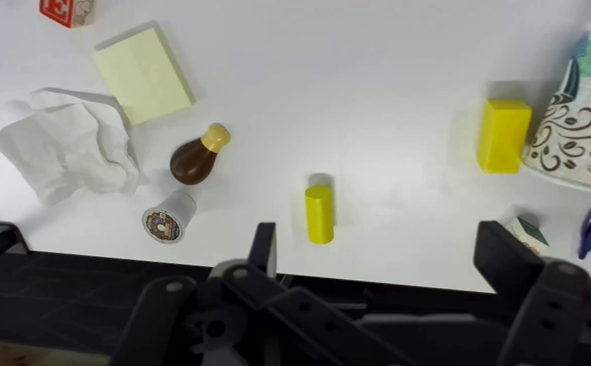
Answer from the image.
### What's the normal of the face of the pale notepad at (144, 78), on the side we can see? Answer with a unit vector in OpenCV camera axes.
[-0.19, 0.46, -0.87]

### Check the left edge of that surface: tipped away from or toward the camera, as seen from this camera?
away from the camera

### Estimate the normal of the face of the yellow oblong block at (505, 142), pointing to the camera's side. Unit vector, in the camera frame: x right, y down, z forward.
[-0.22, 0.48, -0.85]

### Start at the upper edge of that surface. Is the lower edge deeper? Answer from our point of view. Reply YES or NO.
YES

